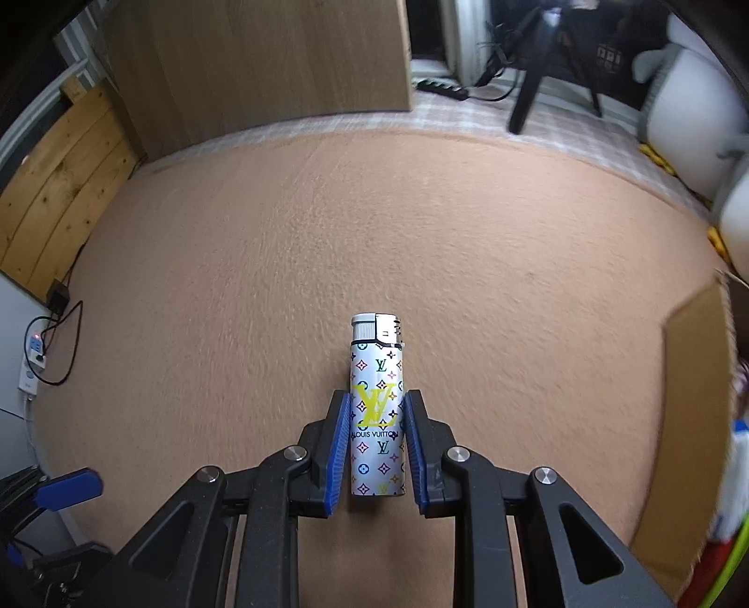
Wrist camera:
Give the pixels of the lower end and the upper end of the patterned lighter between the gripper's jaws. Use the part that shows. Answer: (378,496) and (375,313)
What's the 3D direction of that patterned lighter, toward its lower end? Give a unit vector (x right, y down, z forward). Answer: (0.02, 0.91, -0.41)
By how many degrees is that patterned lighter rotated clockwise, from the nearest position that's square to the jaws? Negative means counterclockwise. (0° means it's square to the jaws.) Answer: -1
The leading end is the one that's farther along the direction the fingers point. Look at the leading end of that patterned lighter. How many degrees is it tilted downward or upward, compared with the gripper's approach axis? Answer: Up by 55 degrees
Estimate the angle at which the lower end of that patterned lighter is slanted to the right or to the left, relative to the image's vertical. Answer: Right by 1 degree
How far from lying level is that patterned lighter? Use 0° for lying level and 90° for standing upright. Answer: 3 degrees
